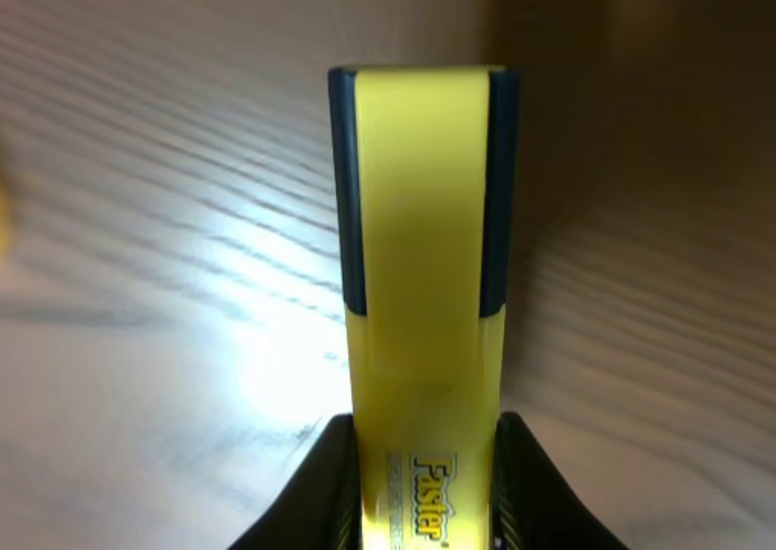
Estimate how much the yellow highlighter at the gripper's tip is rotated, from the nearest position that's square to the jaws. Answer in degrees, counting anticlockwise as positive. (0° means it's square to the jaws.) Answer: -1
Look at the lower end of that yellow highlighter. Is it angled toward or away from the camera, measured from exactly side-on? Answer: away from the camera
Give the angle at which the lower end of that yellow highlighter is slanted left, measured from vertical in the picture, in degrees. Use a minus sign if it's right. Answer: 1
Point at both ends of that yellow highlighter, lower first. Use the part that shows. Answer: (419, 549) and (427, 67)
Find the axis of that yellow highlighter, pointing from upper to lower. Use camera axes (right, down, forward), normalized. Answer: [0.01, 0.95, 0.31]
